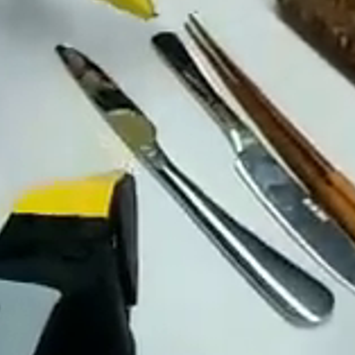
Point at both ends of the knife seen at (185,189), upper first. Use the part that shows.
(64,41) and (322,321)
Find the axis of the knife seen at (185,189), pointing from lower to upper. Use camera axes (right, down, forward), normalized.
(-0.53, -0.61, 0.59)
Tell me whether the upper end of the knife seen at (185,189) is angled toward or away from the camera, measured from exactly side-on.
Away from the camera
